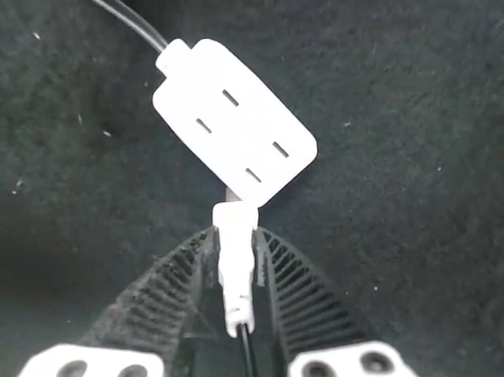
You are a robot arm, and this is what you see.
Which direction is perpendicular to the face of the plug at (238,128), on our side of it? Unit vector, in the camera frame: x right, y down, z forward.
x=-0.06, y=0.34, z=-0.94
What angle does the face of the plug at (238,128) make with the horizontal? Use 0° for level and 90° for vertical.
3°.
